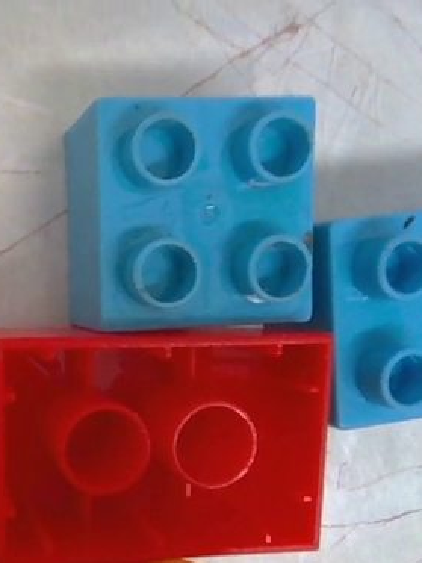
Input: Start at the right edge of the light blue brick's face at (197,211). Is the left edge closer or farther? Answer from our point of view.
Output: Closer.
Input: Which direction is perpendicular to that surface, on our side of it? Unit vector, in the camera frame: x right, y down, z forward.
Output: [0.42, -0.02, -0.91]
